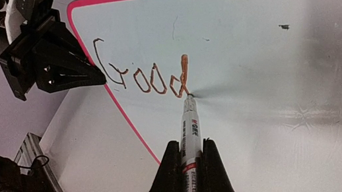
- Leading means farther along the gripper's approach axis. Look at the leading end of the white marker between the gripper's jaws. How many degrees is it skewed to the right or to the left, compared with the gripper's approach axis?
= 0°
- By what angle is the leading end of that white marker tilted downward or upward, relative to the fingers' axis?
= 21° downward
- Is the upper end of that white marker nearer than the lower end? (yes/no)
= no
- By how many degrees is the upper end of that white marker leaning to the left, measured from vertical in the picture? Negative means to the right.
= 0
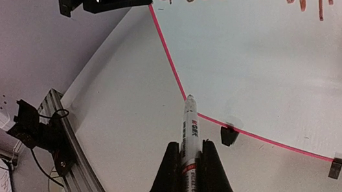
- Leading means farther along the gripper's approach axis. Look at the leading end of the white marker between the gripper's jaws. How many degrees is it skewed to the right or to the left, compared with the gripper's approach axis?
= 0°
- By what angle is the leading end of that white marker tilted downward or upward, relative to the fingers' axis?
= 15° downward
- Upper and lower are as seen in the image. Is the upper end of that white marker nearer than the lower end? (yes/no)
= no
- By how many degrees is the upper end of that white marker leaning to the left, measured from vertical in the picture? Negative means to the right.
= -1
